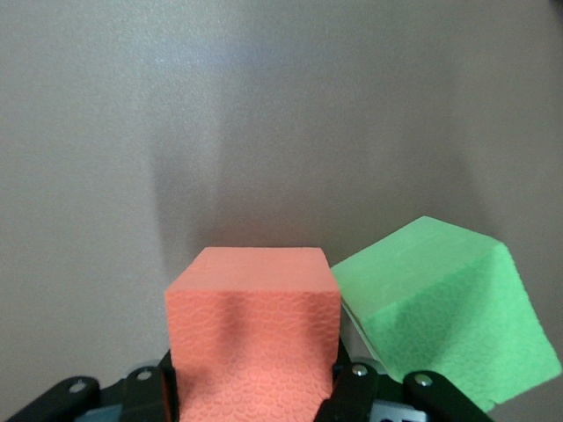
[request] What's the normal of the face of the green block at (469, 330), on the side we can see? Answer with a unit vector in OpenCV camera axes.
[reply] x=0.03, y=0.13, z=-0.99
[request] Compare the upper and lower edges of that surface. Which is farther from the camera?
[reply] Lower
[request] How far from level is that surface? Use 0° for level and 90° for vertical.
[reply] 3 degrees
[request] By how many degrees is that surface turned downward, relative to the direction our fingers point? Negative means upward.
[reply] 1
